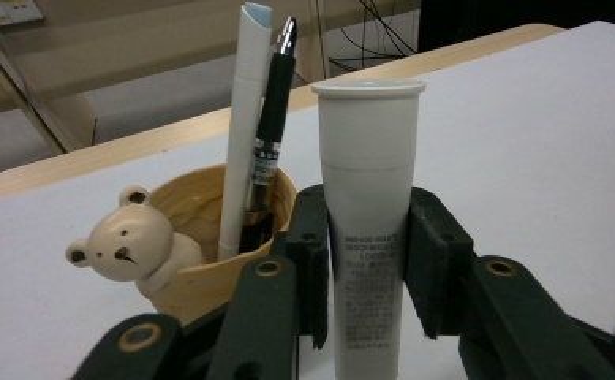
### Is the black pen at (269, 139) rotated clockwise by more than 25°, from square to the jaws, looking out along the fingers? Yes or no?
no

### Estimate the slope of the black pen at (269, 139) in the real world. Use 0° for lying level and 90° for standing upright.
60°

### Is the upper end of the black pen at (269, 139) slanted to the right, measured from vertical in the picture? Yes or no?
yes

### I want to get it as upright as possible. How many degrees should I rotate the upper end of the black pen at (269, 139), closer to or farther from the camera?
turn it closer to the camera by 19°

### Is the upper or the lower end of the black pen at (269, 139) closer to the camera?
upper

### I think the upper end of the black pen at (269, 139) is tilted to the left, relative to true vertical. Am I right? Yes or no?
no

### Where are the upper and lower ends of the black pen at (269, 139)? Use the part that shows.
(290, 17) and (249, 253)

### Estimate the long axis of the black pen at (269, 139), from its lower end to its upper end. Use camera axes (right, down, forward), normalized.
(0.20, -0.93, -0.32)

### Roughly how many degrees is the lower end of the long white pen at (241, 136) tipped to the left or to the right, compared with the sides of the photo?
left by 7°

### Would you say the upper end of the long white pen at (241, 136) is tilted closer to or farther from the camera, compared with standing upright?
farther

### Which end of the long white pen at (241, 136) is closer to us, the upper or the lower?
upper

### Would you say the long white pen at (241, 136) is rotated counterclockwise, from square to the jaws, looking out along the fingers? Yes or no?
no

